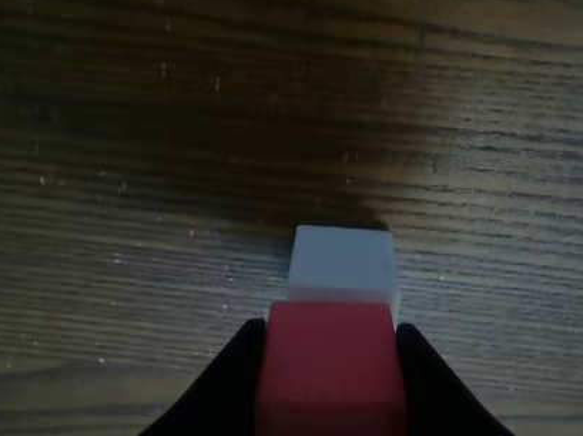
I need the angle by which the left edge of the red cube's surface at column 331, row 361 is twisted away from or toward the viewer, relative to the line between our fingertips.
2 deg toward
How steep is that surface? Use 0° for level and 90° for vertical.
89 deg
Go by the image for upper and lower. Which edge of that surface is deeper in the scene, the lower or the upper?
upper
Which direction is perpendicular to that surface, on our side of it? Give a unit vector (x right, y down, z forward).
(-0.01, -0.86, -0.51)
